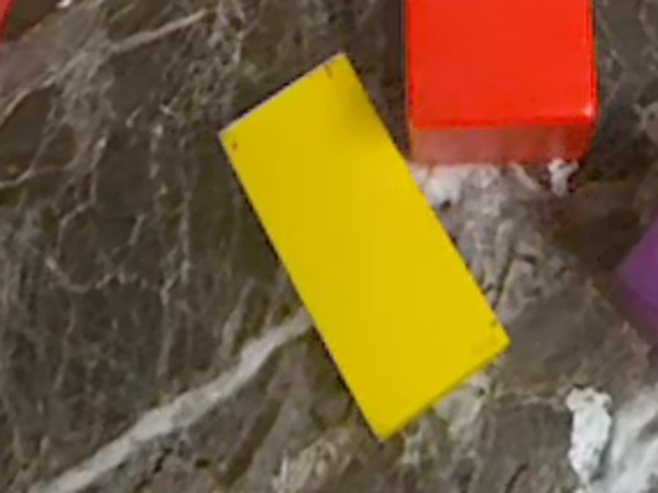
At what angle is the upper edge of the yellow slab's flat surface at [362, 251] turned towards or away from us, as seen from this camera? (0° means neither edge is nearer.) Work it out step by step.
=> Normal (right, down, forward): [-0.09, -0.12, -0.99]
Result: Away by 7°.
